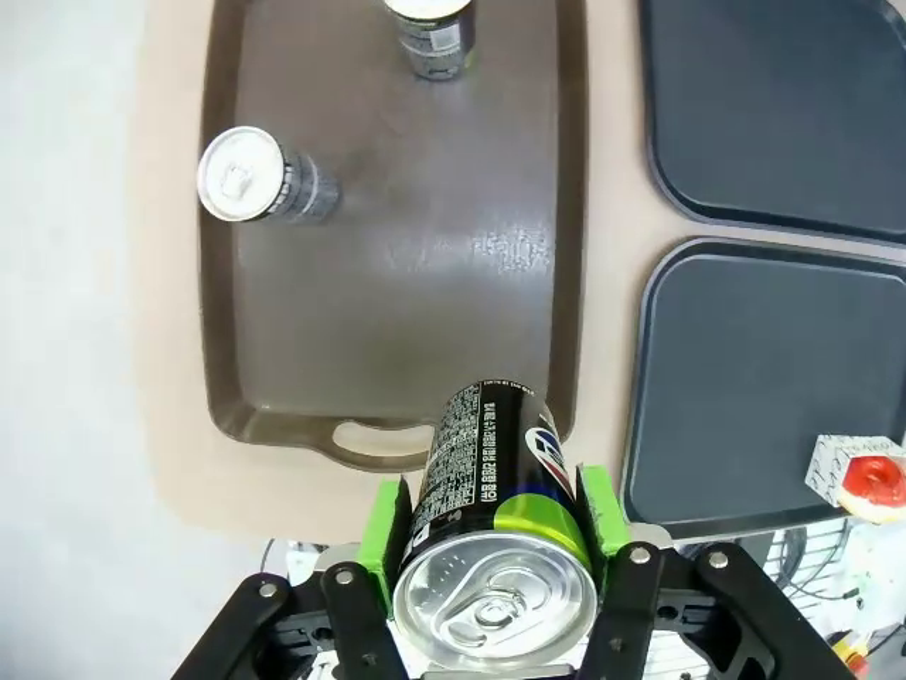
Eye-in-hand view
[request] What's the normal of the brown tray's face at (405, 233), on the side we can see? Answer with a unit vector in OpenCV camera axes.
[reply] [-0.03, 0.21, -0.98]
